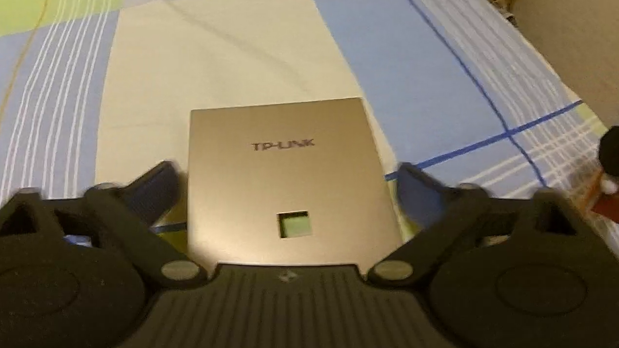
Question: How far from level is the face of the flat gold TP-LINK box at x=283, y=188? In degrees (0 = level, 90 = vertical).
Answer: 1 degree

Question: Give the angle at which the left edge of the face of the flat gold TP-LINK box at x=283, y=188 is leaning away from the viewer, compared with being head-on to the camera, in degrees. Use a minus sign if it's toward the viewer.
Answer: 0

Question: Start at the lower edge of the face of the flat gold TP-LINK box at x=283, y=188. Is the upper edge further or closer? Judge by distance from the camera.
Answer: further

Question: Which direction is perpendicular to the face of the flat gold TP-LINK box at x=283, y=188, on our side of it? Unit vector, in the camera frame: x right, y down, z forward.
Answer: (0.06, -0.48, -0.88)

